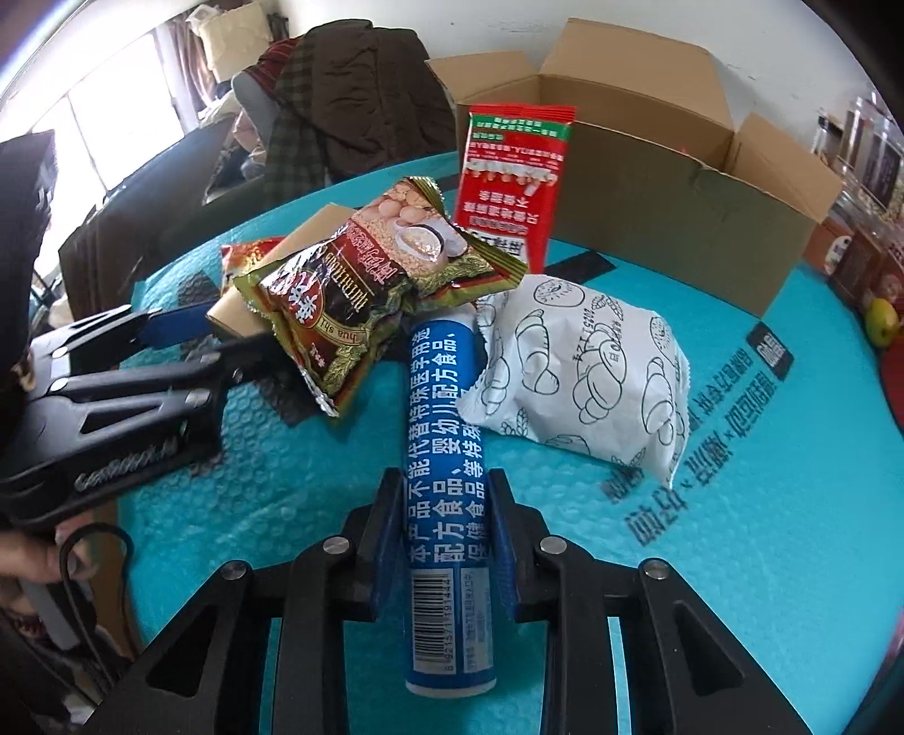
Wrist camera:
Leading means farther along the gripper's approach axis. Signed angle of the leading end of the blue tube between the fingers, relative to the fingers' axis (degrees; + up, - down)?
45

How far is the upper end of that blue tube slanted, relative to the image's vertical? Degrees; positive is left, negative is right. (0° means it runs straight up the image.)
2

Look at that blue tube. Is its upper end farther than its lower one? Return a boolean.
True

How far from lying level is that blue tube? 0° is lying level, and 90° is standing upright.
2°.

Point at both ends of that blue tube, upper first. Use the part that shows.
(438, 319) and (453, 698)

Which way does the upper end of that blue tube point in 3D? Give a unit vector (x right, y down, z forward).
[-0.05, -0.84, 0.55]

